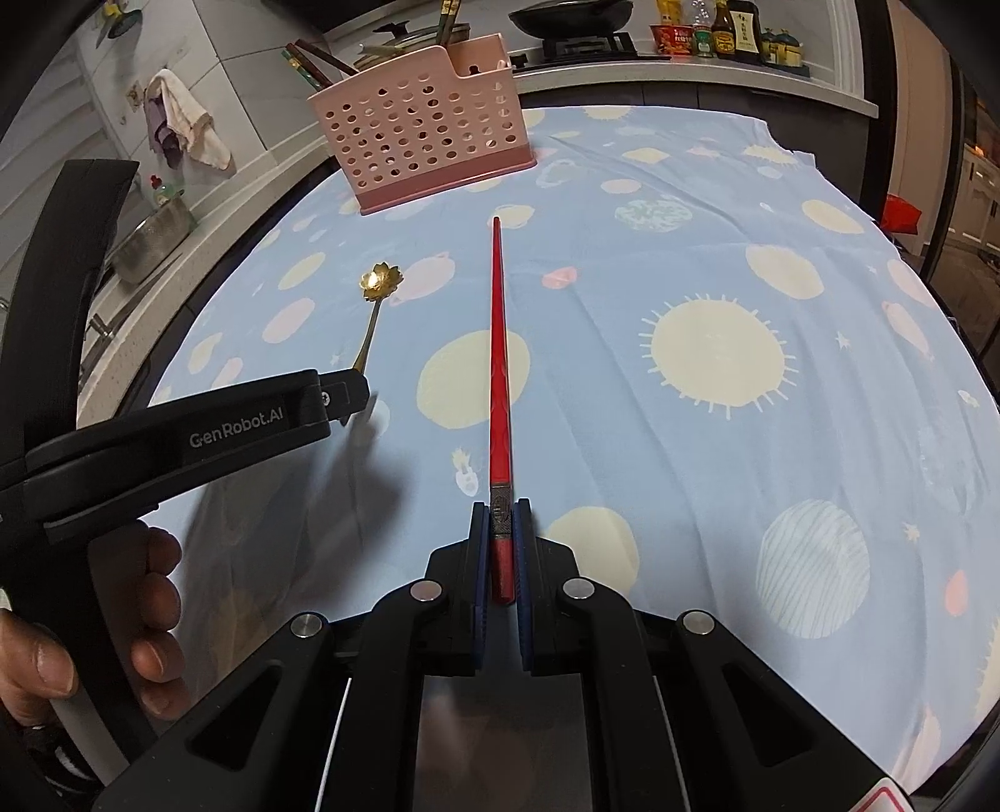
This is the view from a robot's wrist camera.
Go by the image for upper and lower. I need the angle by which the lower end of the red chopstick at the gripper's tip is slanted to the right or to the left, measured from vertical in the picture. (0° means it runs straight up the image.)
1° to the right

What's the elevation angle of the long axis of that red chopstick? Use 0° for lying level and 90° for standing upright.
1°

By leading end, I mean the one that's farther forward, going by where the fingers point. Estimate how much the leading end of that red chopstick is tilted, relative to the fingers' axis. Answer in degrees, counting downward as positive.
-39

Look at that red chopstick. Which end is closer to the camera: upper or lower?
The lower end

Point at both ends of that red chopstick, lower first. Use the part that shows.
x=503, y=604 and x=496, y=217

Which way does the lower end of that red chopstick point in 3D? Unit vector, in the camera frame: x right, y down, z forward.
(0.01, 0.79, -0.61)

